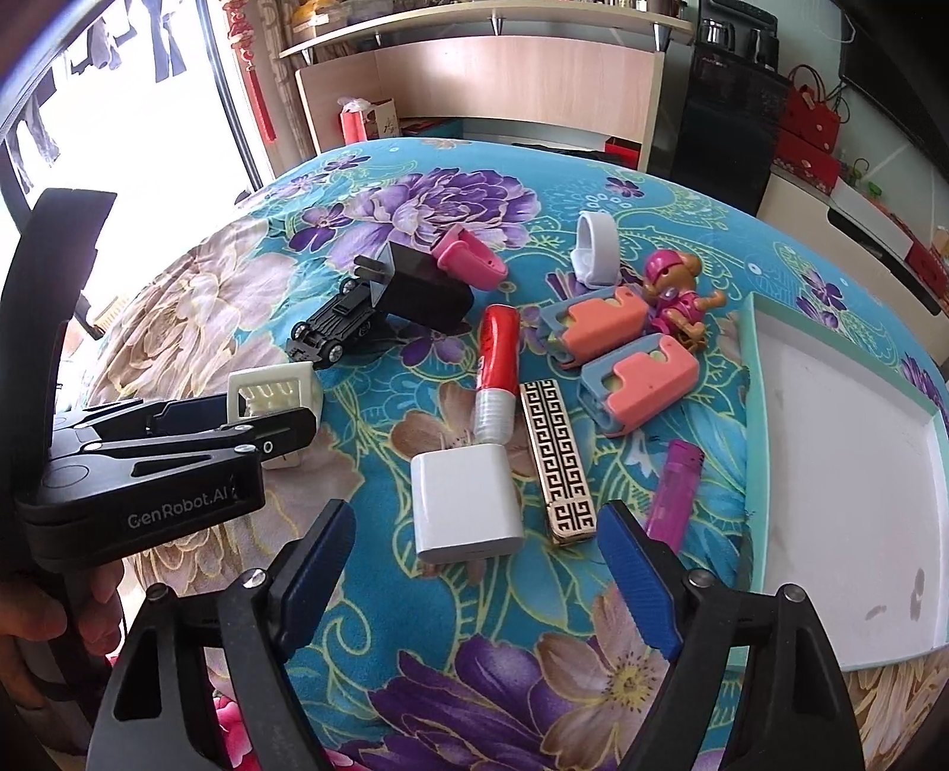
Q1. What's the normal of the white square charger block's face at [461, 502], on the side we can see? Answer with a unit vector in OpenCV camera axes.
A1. [-0.08, -0.63, -0.77]

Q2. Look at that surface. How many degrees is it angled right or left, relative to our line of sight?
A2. 7° left

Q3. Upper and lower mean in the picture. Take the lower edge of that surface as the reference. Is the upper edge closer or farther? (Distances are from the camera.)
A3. farther

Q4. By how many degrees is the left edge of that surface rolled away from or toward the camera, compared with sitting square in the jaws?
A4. 5° away from the camera

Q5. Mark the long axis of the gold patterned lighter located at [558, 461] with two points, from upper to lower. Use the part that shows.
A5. [539, 379] and [576, 542]

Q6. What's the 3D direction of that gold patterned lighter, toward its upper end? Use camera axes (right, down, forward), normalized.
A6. [-0.10, -0.78, 0.62]

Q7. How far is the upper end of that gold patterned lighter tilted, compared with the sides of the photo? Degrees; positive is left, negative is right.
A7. 13

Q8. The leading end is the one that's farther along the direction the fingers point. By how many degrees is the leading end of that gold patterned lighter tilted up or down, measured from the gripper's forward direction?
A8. 40° up

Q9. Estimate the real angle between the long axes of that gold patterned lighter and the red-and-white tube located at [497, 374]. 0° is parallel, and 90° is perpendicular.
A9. 18°

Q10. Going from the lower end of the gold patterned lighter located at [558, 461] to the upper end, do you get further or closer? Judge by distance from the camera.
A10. further

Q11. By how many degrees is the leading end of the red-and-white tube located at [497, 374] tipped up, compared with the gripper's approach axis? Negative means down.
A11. 55

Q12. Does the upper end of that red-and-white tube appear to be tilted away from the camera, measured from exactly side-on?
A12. yep

